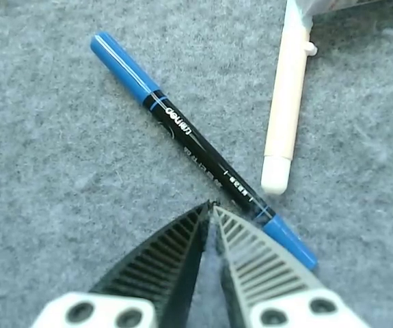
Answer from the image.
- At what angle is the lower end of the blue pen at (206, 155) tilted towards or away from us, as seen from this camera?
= 11° towards us
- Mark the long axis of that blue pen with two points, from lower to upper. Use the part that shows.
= (313, 268) and (94, 35)
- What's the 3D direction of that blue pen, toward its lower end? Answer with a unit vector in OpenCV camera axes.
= [0.67, 0.72, -0.16]
